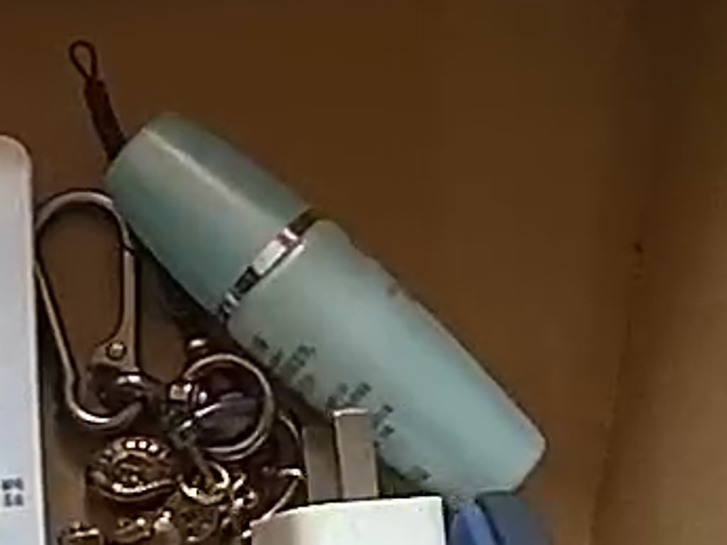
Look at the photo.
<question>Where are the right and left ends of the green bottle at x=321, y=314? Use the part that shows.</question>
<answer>x=514, y=494 and x=128, y=134</answer>
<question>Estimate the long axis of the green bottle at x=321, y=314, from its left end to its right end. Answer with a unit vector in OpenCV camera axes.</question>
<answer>(0.73, 0.68, -0.07)</answer>
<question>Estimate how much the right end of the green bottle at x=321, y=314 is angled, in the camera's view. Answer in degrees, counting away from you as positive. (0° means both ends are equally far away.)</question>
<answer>-4</answer>
